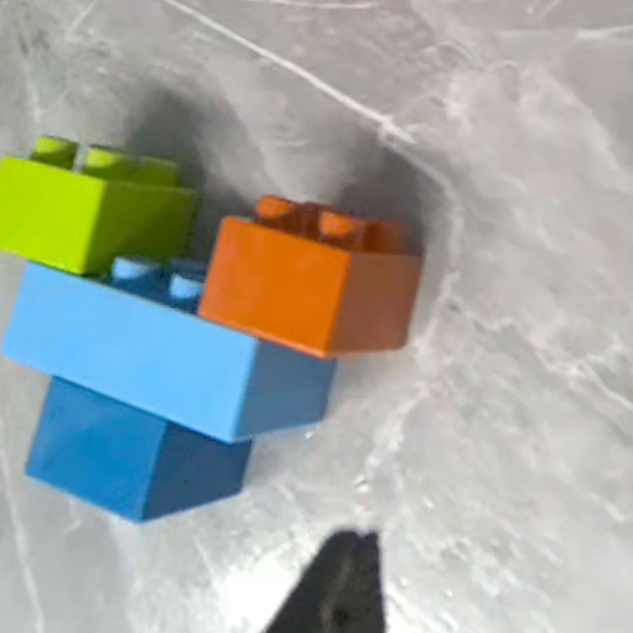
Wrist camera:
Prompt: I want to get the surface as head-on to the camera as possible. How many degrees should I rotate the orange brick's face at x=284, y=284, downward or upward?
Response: Turn it down by 3°.

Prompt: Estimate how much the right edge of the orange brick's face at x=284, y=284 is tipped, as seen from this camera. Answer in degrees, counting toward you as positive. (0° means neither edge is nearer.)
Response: 32

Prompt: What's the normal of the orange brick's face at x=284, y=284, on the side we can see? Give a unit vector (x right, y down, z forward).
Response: x=-0.50, y=-0.02, z=-0.86

